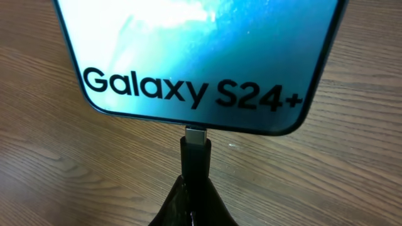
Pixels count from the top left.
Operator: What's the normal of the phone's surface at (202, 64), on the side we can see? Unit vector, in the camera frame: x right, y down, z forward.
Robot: (-0.13, 0.49, -0.86)
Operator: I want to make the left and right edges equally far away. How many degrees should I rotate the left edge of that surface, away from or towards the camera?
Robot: Turn it 7 deg towards the camera
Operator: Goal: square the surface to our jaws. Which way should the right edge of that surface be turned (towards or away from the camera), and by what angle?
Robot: Turn it 7 deg away from the camera
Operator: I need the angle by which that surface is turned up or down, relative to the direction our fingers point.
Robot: 5 deg down
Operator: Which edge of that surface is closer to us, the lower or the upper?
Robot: The upper edge
